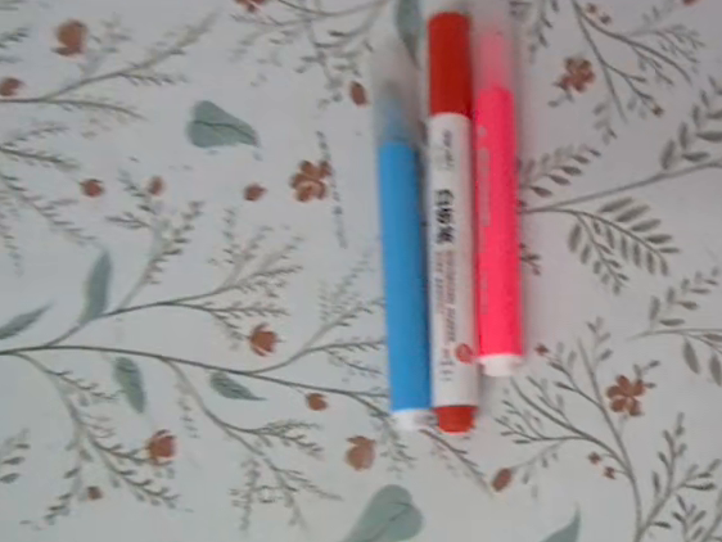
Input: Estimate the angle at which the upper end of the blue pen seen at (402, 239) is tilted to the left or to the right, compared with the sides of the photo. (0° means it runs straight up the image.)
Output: 3° left
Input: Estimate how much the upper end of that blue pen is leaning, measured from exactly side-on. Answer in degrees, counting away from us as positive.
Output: 23
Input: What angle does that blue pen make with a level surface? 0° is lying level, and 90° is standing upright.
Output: 5°
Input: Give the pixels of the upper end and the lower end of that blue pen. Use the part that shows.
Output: (393, 40) and (411, 430)
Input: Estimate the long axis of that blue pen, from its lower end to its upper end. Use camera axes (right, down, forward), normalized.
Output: (-0.03, -0.94, 0.35)
